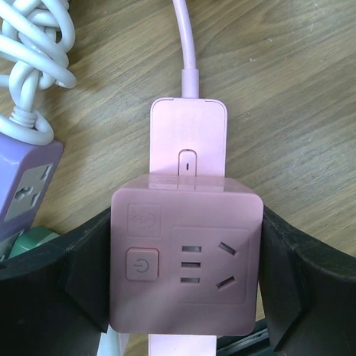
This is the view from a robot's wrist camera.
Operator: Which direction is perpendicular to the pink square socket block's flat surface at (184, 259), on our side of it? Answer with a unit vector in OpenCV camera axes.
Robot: [-0.03, 0.07, -1.00]
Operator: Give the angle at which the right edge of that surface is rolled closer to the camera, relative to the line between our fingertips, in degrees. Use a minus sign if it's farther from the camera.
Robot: -3
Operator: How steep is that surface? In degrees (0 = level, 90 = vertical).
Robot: 6 deg
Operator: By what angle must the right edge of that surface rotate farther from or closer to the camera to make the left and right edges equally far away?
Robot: turn it farther from the camera by 1 deg
